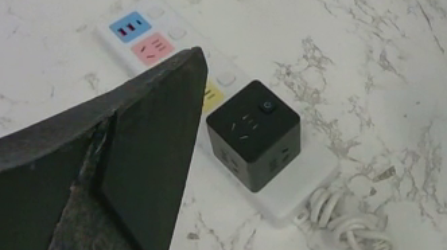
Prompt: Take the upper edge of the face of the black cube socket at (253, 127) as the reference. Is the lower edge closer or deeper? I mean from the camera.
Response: Closer

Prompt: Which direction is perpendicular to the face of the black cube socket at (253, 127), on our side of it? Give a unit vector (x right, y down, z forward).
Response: [-0.09, -0.49, -0.87]

